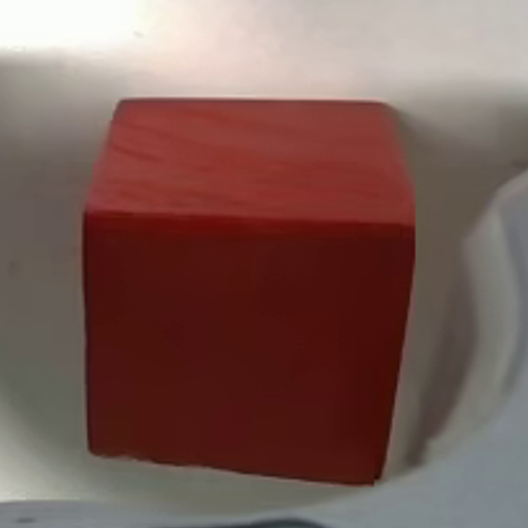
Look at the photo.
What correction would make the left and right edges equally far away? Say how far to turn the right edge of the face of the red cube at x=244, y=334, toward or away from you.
turn it toward me by 1°
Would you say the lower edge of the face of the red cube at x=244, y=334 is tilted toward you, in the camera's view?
no
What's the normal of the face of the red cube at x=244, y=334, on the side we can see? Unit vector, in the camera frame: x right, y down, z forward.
(0.03, 0.45, -0.89)
